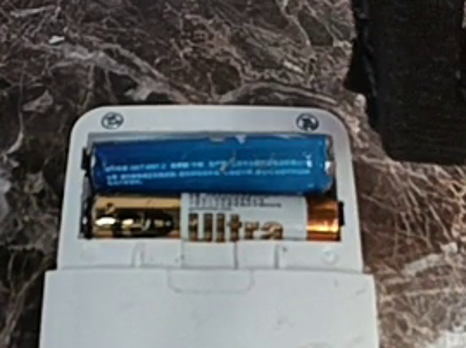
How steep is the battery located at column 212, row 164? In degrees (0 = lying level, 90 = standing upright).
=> 4°.
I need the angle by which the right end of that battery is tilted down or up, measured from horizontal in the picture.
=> Up by 1°.
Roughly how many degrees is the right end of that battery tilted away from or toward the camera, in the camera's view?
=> Toward by 3°.
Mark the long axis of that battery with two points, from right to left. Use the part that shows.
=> column 334, row 165 and column 90, row 168
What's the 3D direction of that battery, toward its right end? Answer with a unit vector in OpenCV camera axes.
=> [1.00, -0.01, -0.01]
